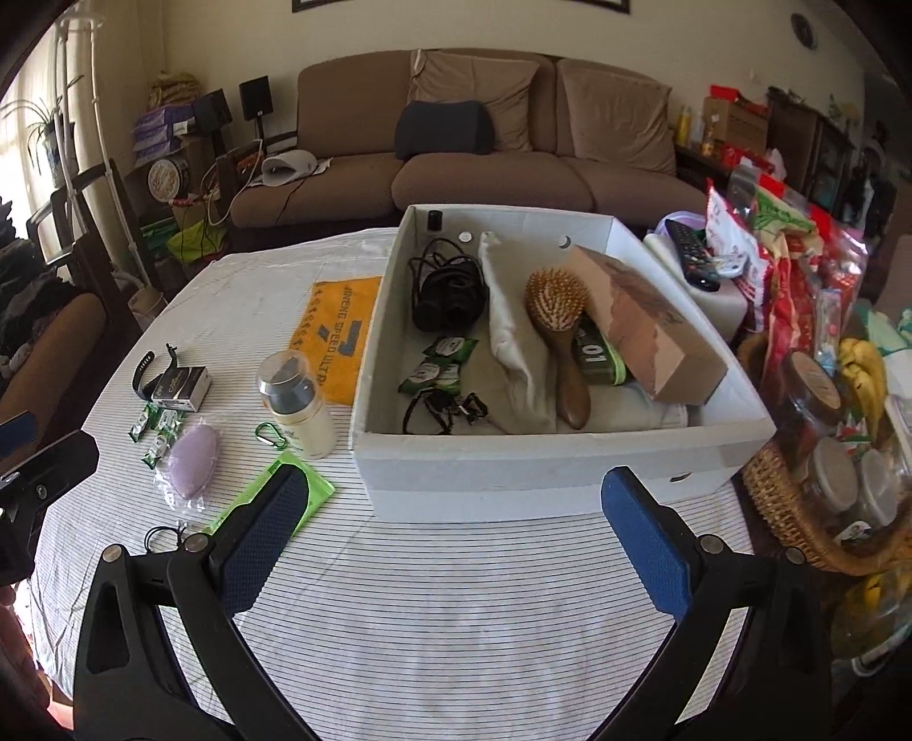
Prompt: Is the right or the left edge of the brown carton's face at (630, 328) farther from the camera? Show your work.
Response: Normal (right, down, forward): [-0.94, -0.15, -0.31]
Result: left

